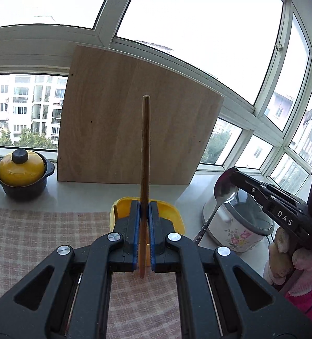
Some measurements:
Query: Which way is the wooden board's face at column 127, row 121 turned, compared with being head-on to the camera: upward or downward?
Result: Down
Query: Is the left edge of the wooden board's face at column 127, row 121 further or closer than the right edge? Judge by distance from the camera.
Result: Closer
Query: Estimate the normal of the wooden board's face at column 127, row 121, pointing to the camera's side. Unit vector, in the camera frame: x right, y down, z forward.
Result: [0.42, 0.52, -0.74]
